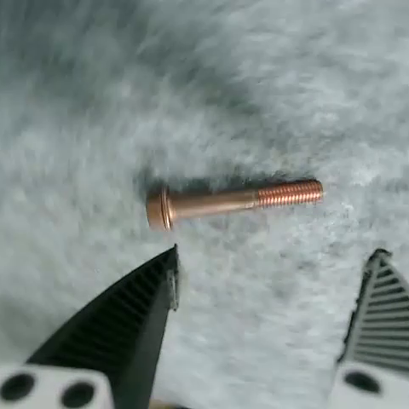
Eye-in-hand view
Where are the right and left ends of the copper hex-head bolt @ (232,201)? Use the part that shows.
(322,190) and (146,212)
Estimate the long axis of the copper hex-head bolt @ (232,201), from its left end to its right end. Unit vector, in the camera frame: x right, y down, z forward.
[0.99, -0.12, -0.04]
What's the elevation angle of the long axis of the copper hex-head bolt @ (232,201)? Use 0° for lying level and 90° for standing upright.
3 degrees.
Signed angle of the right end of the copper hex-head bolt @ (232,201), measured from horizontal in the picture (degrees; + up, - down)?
7
